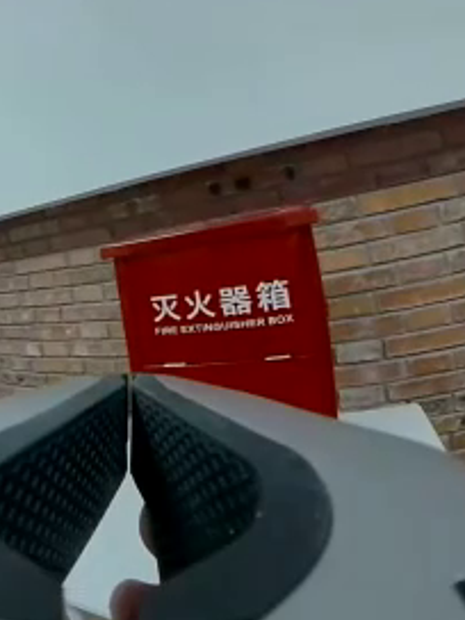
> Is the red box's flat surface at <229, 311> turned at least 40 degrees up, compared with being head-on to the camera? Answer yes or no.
No.
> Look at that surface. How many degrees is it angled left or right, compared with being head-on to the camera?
Left by 9 degrees.
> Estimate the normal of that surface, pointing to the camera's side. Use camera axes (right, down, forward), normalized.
(-0.14, 0.28, -0.95)
